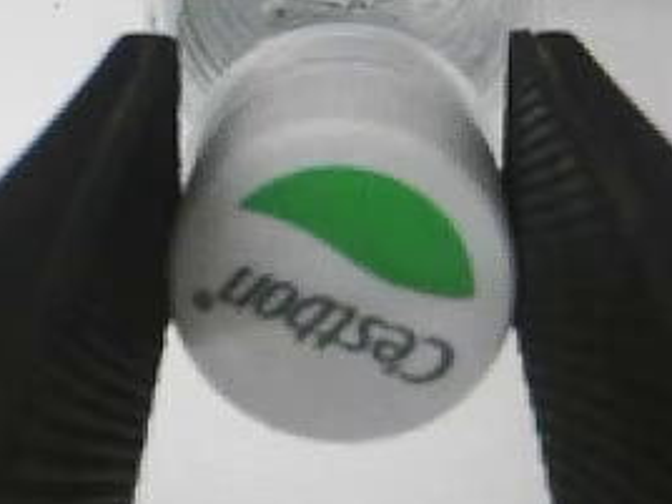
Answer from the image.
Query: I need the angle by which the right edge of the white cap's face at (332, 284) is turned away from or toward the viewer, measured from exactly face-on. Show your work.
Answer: Normal (right, down, forward): (-0.07, 0.47, -0.88)
Result: toward the viewer by 5°
